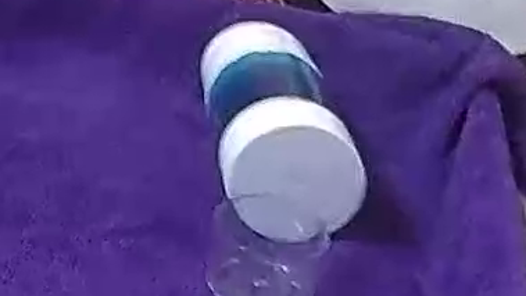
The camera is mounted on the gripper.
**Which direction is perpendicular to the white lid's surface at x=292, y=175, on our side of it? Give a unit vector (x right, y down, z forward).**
[0.11, 0.40, -0.91]

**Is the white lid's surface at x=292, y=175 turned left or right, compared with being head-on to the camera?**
Right

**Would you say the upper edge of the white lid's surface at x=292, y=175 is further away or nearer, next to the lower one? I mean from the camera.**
Nearer

